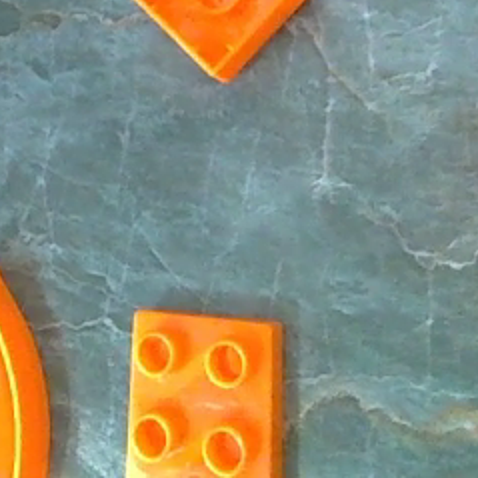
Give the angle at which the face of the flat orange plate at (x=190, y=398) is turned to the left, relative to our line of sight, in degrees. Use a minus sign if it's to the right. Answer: 19
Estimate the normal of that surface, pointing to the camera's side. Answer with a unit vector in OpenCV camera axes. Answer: [-0.26, -0.05, -0.96]
